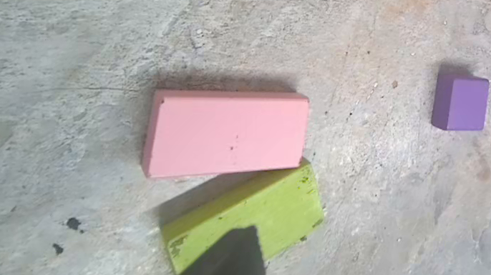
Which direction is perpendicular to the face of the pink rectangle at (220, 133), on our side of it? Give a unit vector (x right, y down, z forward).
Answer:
[0.29, 0.27, -0.92]
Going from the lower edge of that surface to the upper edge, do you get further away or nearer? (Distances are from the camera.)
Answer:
nearer
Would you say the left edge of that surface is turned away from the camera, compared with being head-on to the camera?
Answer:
no
